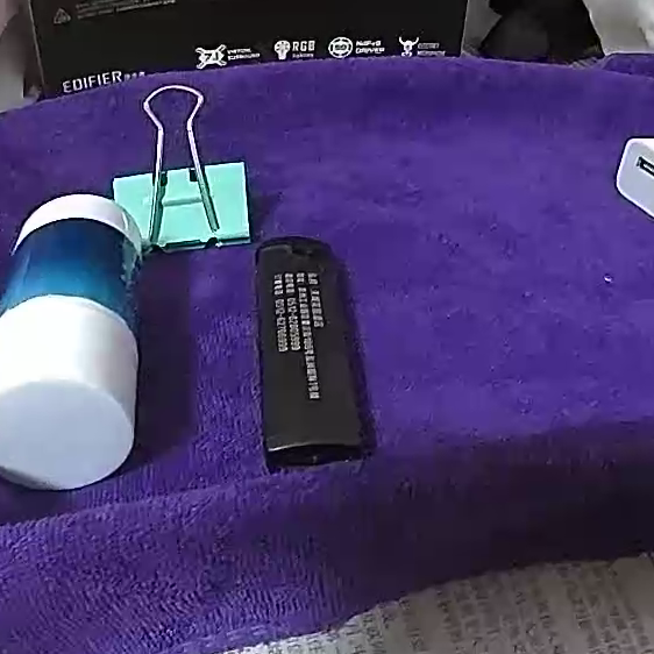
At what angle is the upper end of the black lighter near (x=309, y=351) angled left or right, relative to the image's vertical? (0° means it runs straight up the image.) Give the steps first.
Ends: upper (x=297, y=236); lower (x=321, y=466)
Result: 6 degrees left
